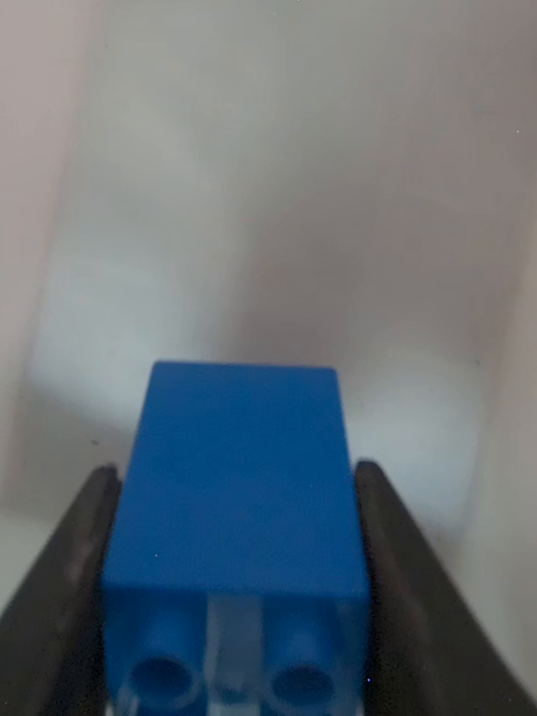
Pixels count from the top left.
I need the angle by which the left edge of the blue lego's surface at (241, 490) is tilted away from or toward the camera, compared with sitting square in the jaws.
2° toward the camera

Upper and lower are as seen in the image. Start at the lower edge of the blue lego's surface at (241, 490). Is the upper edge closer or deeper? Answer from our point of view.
Deeper

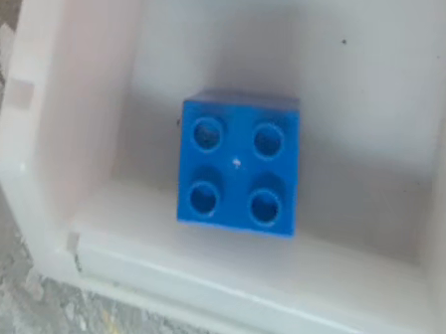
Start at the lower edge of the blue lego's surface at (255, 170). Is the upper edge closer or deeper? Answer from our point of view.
Closer

